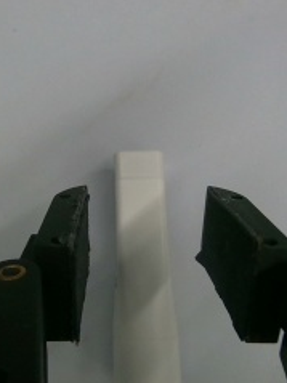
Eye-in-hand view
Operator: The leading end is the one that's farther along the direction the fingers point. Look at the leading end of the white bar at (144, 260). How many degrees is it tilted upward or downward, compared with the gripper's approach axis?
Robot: Upward by 54 deg.
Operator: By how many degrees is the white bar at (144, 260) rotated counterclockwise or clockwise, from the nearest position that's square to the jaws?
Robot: Counterclockwise by 1 deg.
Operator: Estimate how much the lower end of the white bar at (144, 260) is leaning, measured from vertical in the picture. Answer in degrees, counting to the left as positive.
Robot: -2
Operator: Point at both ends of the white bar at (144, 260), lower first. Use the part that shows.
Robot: (148, 382) and (139, 152)
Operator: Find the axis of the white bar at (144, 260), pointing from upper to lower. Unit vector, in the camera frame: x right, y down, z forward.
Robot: x=0.04, y=0.95, z=-0.29
